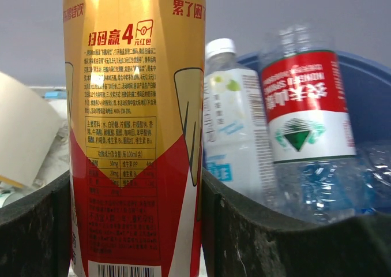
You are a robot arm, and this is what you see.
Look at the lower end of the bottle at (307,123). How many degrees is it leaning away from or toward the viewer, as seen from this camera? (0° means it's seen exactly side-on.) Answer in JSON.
{"direction": "toward", "degrees": 2}
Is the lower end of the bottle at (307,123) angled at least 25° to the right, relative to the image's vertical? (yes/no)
no
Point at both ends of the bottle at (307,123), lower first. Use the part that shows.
(332,222) and (283,29)
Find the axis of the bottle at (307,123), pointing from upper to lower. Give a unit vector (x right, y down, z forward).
[0.20, 0.98, -0.07]
